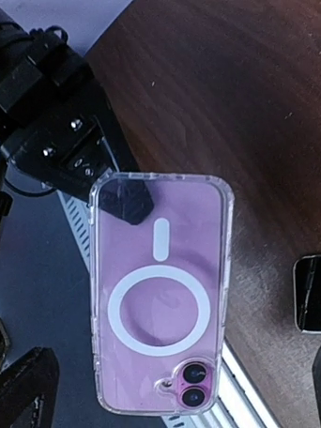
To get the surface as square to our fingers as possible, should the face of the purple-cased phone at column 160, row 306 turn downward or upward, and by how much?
turn it 26 degrees down
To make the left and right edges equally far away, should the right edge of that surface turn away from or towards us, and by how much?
turn it 1 degree towards us
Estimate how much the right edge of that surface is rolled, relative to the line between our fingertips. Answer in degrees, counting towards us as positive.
-5
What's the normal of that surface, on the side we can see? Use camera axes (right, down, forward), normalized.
x=0.01, y=0.01, z=-1.00
